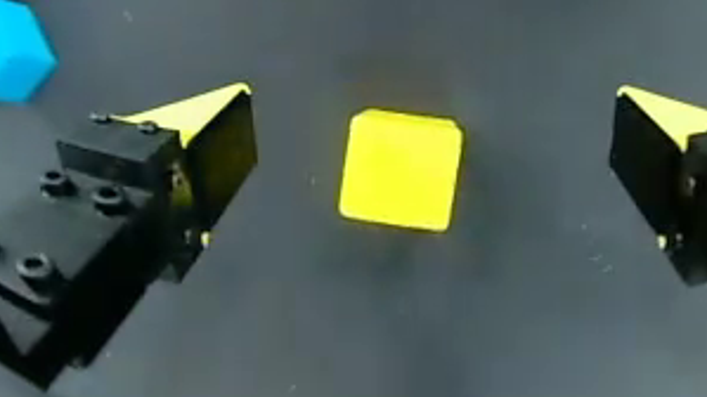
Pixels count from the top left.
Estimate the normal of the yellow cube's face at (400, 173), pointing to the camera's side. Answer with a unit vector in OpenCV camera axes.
x=-0.15, y=0.22, z=-0.96

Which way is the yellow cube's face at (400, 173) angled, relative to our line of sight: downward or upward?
Down

